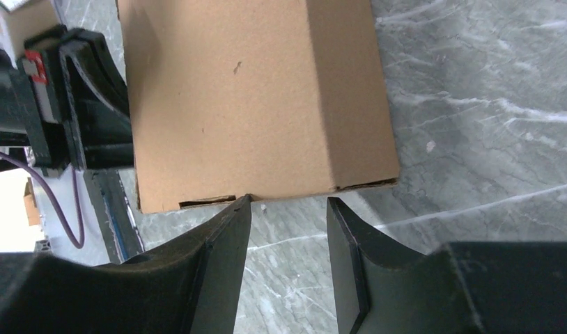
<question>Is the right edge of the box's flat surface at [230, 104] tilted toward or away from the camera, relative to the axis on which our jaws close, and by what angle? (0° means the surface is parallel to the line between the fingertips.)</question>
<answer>Toward by 37 degrees.</answer>
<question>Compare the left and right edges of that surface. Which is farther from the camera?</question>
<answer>Left.</answer>
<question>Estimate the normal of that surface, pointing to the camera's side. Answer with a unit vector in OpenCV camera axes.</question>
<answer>x=-0.65, y=0.01, z=-0.76</answer>
